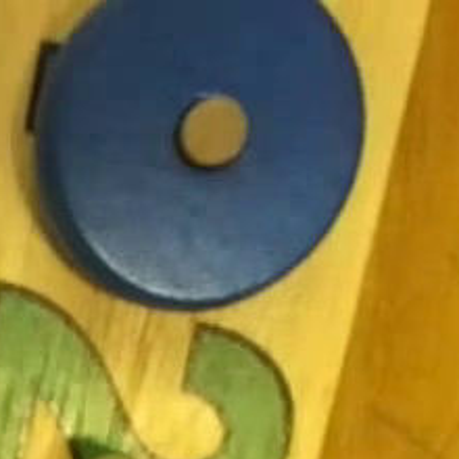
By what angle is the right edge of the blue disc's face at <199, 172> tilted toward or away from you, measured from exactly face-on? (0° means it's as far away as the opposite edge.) 11° away from me
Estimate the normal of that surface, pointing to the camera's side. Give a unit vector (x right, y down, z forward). (0.21, 0.01, -0.98)
